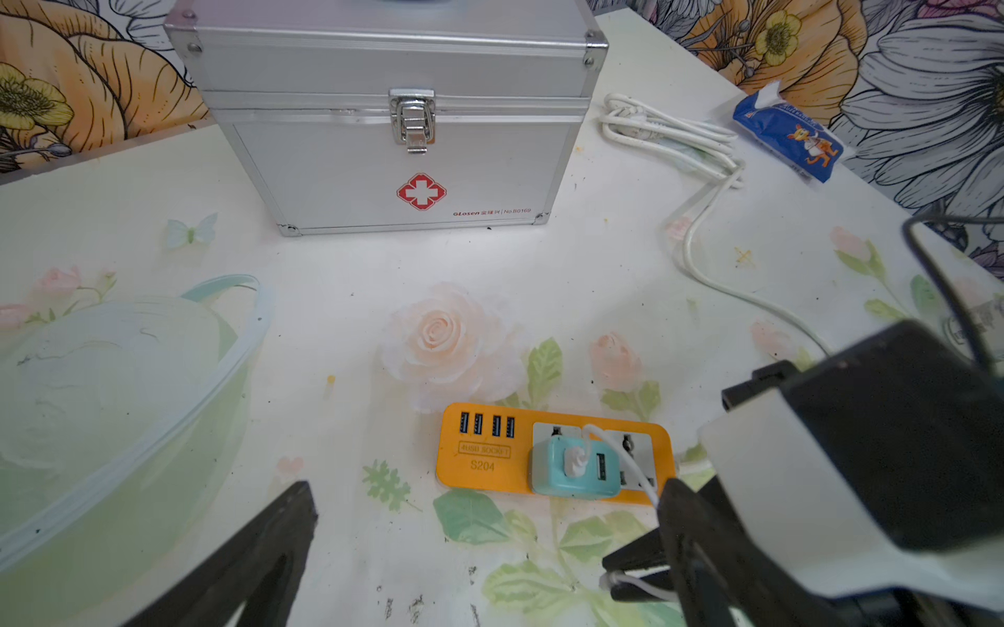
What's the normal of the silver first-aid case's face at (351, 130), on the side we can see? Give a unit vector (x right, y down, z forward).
(0.16, 0.88, -0.44)

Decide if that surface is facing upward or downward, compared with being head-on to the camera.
Downward.

